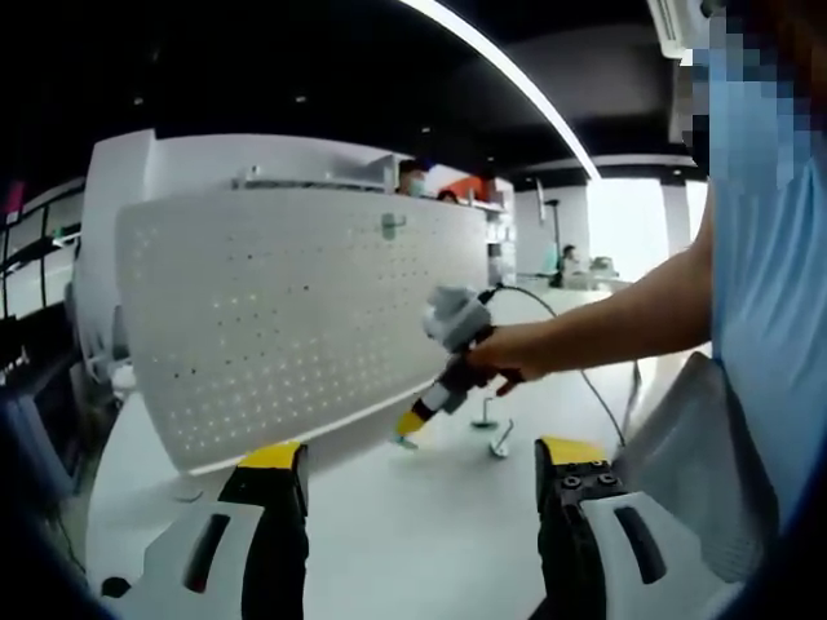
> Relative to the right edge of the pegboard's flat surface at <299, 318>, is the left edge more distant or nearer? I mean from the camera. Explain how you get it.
Normal (right, down, forward): [0.67, 0.10, -0.73]
Result: Nearer
